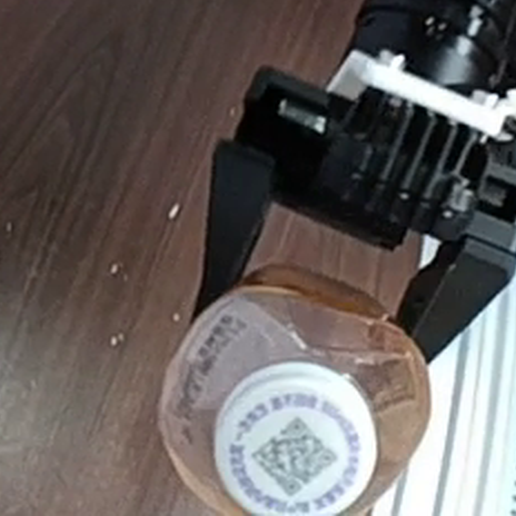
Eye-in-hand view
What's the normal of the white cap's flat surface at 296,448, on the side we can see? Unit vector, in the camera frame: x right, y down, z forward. x=-0.07, y=-0.04, z=-1.00
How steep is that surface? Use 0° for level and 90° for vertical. 31°
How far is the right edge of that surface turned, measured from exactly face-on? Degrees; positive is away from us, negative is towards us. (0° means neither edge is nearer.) -1
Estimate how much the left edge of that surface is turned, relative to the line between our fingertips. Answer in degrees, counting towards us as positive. -5
